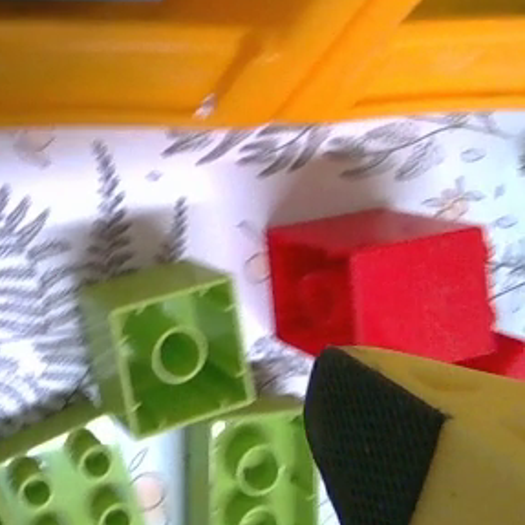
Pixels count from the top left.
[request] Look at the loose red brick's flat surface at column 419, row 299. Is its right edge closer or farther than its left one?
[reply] farther
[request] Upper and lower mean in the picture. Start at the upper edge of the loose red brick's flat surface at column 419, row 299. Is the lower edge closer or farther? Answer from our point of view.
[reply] farther
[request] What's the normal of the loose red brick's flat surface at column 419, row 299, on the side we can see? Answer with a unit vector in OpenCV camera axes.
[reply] (0.57, 0.18, -0.80)
